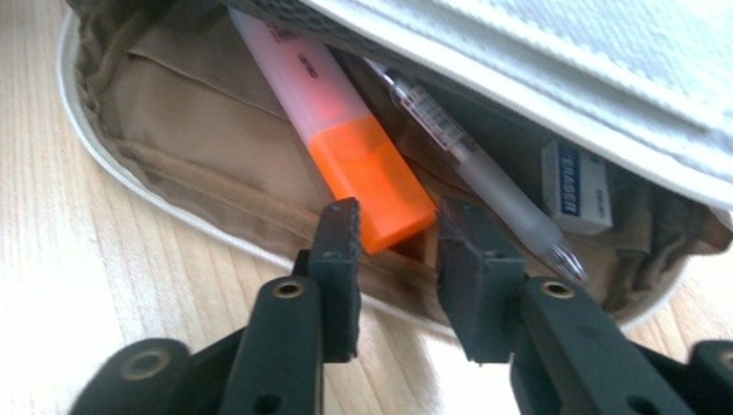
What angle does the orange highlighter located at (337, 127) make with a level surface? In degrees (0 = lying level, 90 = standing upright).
1°.
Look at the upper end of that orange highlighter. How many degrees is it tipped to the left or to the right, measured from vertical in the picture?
Left by 35°.
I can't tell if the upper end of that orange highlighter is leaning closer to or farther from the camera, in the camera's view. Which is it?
Farther.
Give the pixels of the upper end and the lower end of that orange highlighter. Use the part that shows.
(246, 0) and (415, 237)
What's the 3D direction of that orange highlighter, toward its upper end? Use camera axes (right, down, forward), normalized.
x=-0.54, y=-0.79, z=0.28
